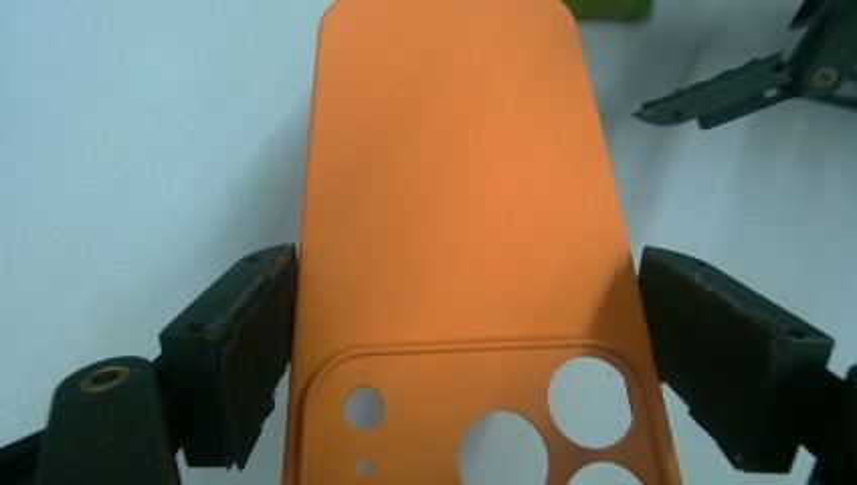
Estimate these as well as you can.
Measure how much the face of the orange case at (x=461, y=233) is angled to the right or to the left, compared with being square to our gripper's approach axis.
Right by 3°
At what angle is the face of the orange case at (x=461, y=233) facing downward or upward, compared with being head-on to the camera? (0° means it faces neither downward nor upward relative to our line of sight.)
Up by 24°
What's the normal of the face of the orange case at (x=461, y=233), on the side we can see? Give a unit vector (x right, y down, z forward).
[0.04, -0.38, -0.92]
